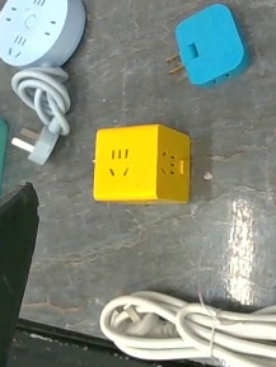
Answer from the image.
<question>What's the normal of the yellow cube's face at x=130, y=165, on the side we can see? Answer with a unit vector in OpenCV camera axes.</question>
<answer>[-0.52, -0.09, -0.85]</answer>
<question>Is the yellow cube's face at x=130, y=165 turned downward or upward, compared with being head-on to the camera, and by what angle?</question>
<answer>8 degrees upward</answer>
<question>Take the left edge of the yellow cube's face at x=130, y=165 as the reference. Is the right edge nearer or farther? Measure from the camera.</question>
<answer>Nearer</answer>
